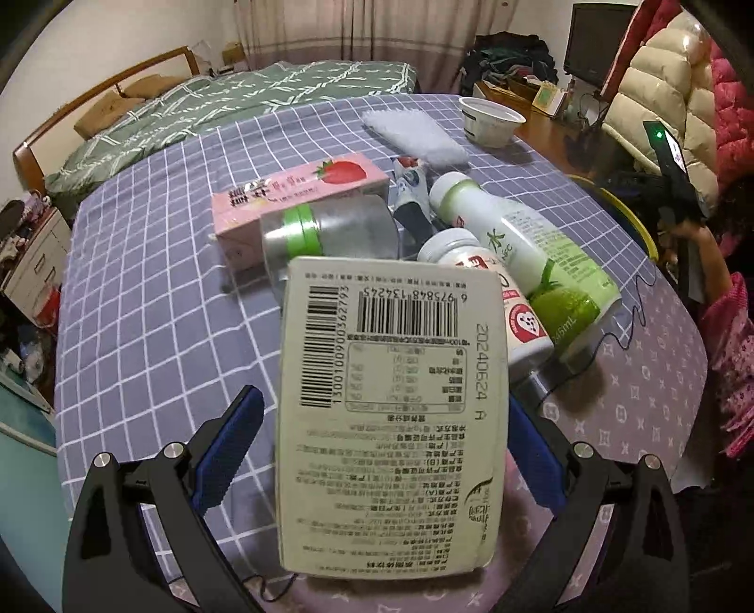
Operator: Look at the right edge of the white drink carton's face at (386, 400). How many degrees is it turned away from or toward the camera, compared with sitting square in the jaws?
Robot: 2° away
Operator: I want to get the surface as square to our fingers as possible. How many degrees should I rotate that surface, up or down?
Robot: turn it 23° down
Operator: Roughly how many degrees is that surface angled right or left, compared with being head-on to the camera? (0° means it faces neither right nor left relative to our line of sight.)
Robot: 5° right
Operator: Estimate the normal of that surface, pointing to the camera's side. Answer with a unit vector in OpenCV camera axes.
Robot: [0.06, -0.15, -0.99]
